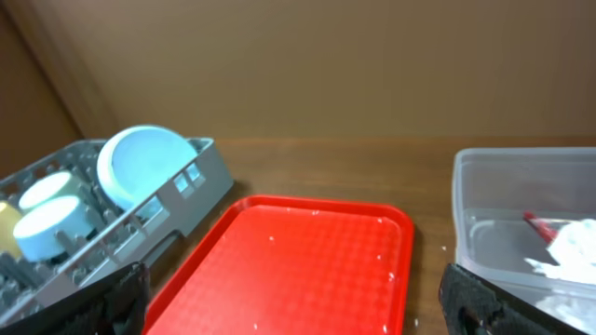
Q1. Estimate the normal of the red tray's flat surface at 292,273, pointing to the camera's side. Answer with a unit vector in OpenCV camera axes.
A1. (-0.22, -0.83, -0.52)

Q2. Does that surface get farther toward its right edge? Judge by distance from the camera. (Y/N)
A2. N

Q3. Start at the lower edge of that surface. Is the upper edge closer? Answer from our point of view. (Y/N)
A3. N

